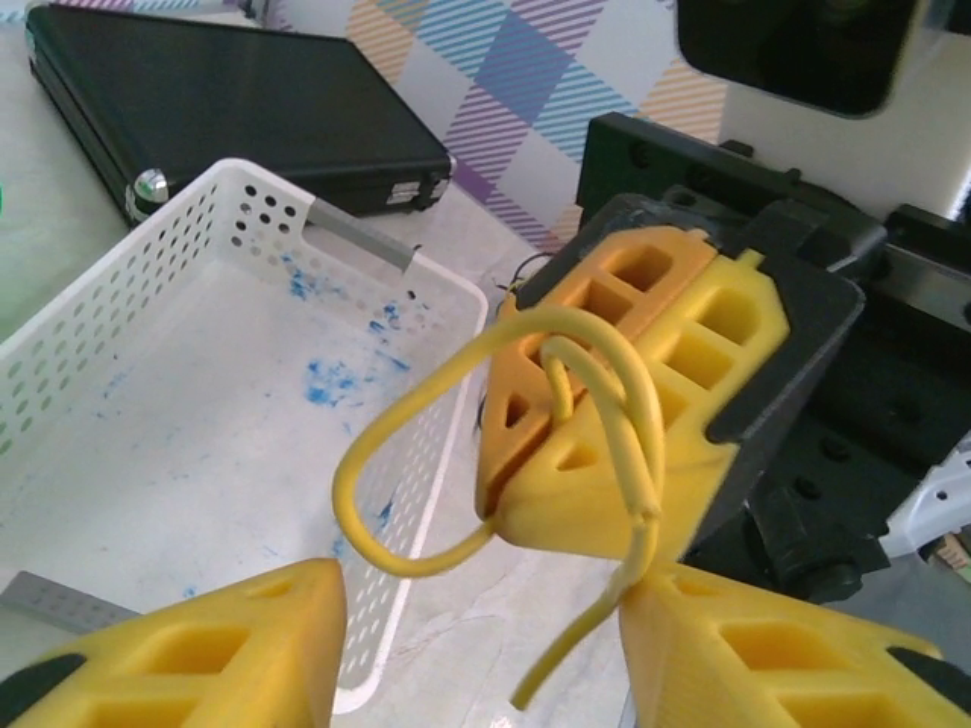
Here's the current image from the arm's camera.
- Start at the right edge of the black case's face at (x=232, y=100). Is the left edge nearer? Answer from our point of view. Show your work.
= Normal (right, down, forward): (0.47, -0.58, -0.67)
Result: yep
